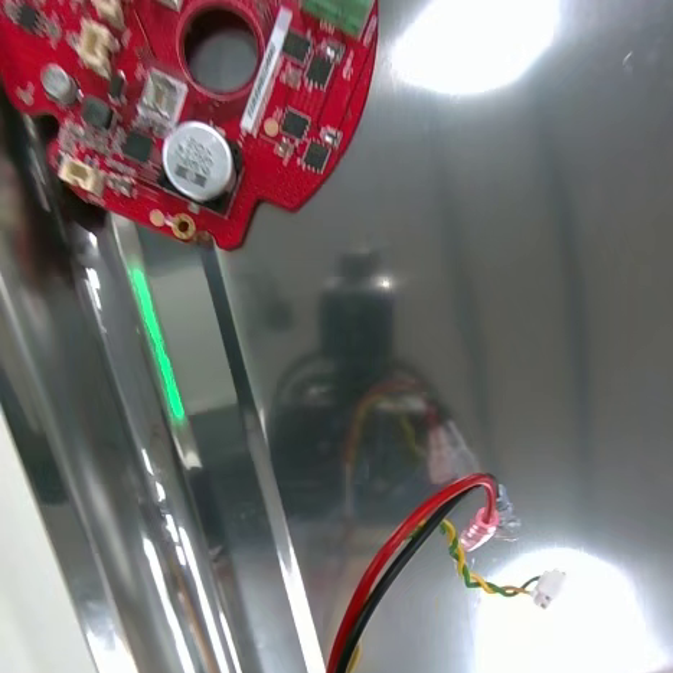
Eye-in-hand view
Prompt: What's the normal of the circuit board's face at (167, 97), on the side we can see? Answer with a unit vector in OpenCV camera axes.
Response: x=0.10, y=0.12, z=-0.99

